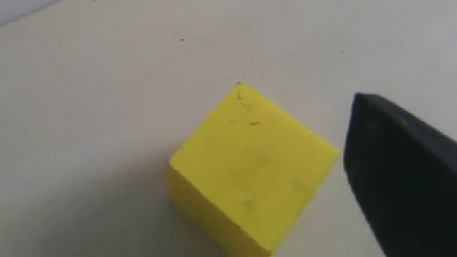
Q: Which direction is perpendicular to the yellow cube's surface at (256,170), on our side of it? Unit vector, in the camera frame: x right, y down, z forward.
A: x=0.09, y=-0.42, z=-0.90
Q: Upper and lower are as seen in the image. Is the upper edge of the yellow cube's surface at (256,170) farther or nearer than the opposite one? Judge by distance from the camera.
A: farther
